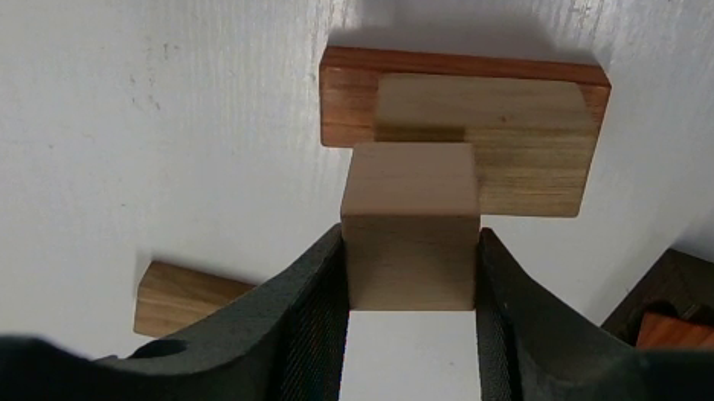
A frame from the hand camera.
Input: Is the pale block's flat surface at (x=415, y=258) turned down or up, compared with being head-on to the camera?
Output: Down.
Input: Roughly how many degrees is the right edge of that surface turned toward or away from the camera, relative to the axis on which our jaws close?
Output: Away by 1 degree.
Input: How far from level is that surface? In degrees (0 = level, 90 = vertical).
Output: 1 degree.
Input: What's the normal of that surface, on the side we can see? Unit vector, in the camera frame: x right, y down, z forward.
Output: [-0.11, 0.61, -0.79]
